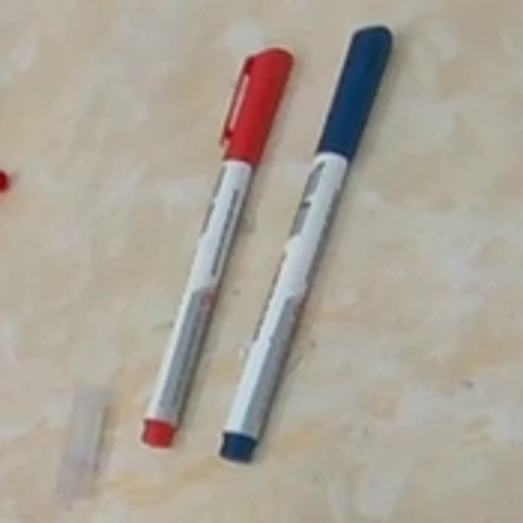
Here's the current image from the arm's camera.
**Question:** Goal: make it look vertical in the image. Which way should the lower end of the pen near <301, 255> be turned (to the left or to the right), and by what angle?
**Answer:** turn it 19 degrees to the right

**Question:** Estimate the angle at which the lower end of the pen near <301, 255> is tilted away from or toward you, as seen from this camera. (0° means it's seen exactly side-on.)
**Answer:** 21 degrees toward me

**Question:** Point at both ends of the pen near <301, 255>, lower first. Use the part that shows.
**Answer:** <232, 460> and <378, 27>

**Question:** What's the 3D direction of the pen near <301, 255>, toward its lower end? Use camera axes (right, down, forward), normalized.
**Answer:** (-0.26, 0.91, -0.33)

